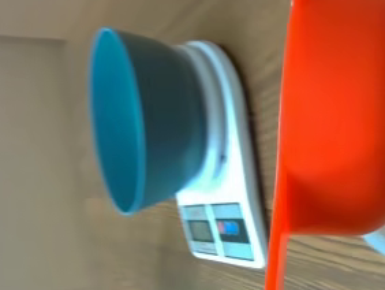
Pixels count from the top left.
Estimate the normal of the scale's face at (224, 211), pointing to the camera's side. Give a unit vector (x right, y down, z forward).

[-0.89, 0.17, -0.42]

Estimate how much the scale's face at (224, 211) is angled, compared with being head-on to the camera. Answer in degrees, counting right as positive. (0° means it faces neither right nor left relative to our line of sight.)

-62

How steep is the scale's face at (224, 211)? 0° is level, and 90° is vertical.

6 degrees

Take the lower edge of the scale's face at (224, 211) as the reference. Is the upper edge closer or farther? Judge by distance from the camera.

Closer

